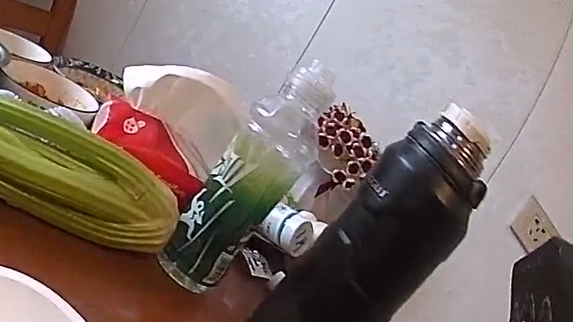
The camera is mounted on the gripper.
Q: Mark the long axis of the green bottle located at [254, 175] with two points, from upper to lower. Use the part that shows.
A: [326, 68] and [173, 279]
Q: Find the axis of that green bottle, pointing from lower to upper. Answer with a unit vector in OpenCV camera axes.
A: x=0.63, y=-0.78, z=-0.05
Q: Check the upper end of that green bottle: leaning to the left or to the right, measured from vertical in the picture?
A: Right.
